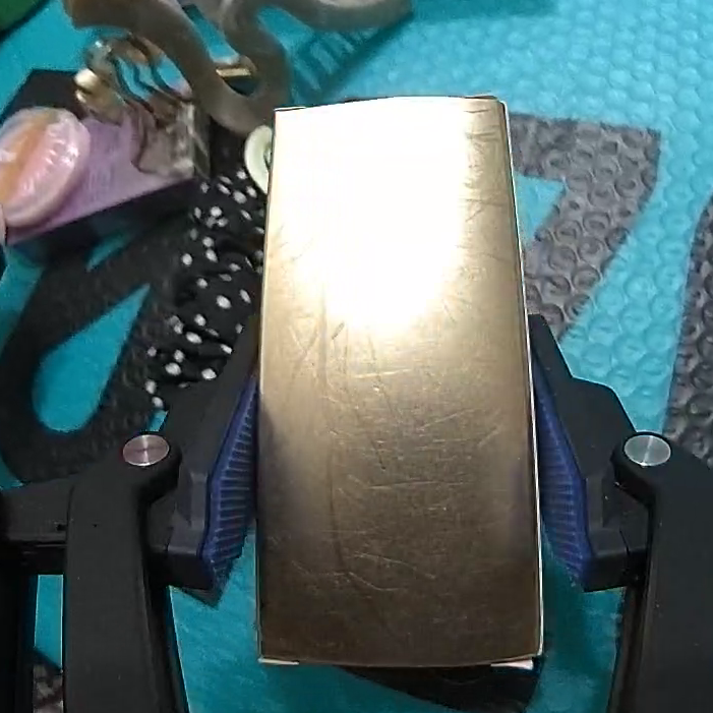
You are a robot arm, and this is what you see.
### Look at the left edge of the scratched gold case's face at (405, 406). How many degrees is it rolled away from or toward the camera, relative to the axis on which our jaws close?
Away from the camera by 6°

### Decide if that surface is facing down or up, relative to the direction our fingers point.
Up

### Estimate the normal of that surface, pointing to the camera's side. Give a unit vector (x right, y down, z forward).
x=-0.15, y=-0.17, z=-0.97

